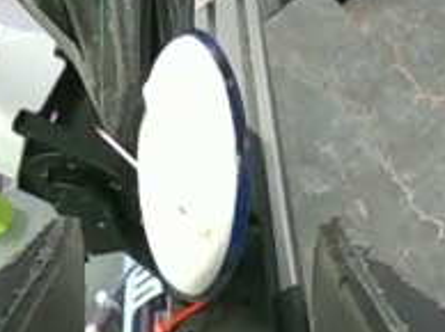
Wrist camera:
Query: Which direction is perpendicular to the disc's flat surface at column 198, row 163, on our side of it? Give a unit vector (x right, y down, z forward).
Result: (-0.87, -0.05, -0.49)
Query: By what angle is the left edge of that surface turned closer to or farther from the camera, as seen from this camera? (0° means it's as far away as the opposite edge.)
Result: Farther by 62 degrees.
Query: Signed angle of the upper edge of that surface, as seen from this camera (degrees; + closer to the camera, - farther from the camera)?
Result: -7
